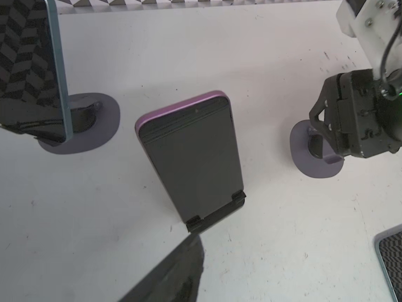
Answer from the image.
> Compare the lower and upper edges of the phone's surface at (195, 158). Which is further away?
Lower.
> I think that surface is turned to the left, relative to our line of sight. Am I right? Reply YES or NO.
NO
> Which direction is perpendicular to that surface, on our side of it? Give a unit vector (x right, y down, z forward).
(0.34, 0.68, -0.65)
